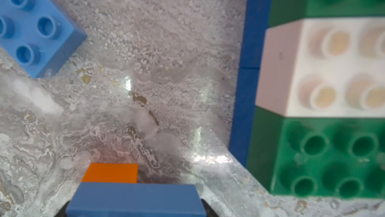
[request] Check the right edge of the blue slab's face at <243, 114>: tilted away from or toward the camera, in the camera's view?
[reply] toward
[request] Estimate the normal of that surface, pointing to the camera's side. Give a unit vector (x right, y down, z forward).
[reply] (-0.97, -0.01, -0.25)
